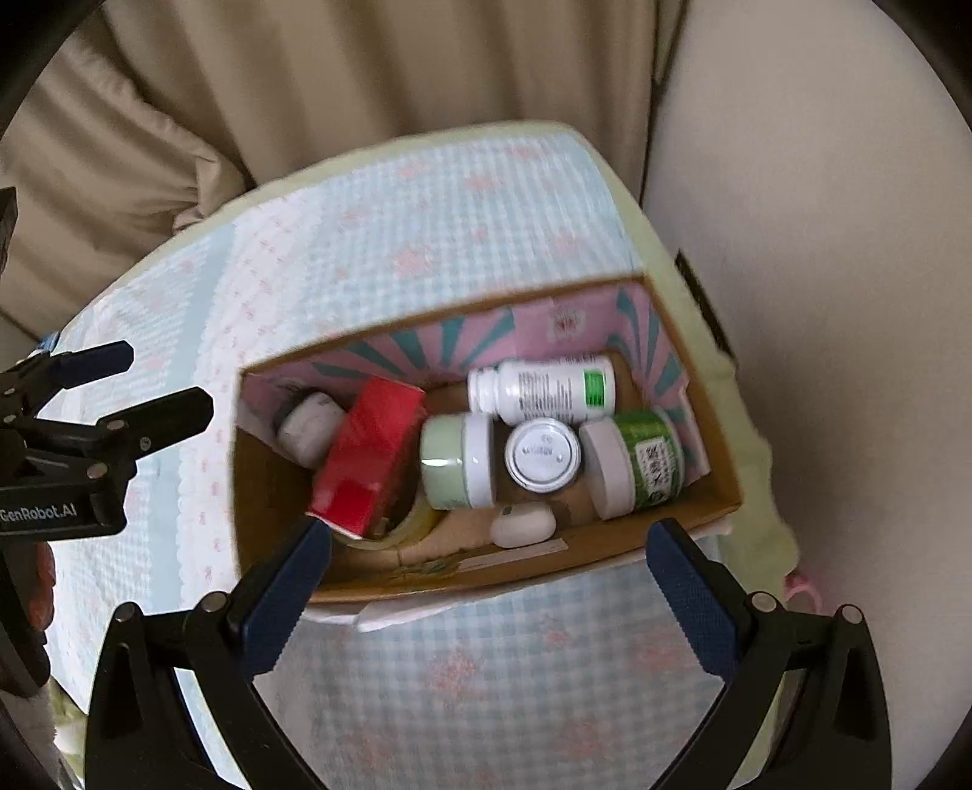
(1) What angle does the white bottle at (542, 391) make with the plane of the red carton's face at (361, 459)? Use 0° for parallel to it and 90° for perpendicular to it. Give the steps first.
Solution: Ends: right (616, 388); left (467, 394)
Axis, left to right (right, down, forward): [0.97, -0.04, -0.25]
Other normal: [-0.09, -0.44, -0.89]
Result: 8°.
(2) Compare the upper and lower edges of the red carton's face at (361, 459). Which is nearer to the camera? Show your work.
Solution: Normal (right, down, forward): [-0.09, -0.44, -0.89]
Result: Lower.
